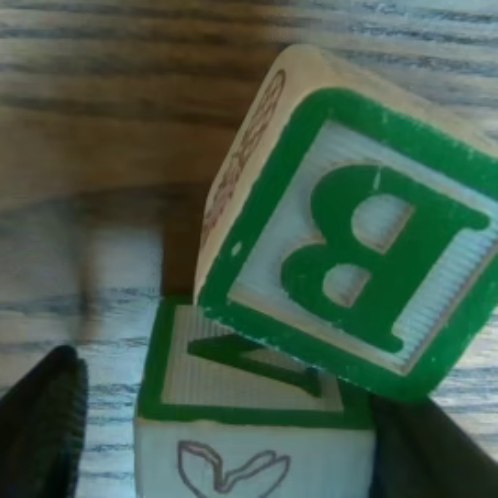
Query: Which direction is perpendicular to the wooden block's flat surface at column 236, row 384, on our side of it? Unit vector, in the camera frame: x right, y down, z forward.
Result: (0.03, -0.86, -0.51)
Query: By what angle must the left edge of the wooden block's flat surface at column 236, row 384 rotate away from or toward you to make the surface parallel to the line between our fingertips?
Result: 0°
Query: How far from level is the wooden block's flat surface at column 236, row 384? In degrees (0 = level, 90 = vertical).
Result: 86°
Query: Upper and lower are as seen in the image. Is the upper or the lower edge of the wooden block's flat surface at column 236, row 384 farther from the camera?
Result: upper
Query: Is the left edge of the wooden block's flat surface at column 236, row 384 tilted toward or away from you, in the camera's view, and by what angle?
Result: toward by 2°
